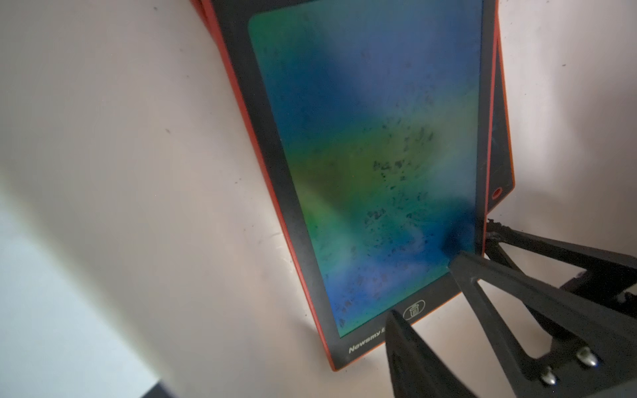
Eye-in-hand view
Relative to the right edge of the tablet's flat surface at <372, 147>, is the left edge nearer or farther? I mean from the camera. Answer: nearer
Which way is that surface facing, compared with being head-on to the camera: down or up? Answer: down
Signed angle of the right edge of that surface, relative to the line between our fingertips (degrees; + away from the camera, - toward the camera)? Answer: 20
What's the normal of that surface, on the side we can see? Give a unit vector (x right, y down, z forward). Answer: x=0.36, y=0.34, z=-0.87
